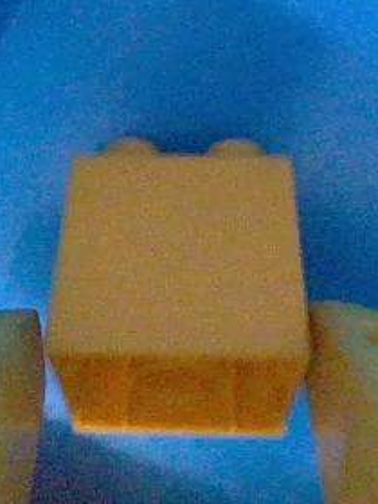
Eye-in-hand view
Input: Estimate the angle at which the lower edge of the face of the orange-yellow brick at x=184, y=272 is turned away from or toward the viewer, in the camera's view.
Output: 24 degrees toward
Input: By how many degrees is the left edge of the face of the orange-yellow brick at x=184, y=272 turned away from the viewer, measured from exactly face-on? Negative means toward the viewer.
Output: 1
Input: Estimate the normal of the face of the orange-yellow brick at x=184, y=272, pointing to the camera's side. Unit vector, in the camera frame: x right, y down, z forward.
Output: (-0.01, -0.43, -0.90)
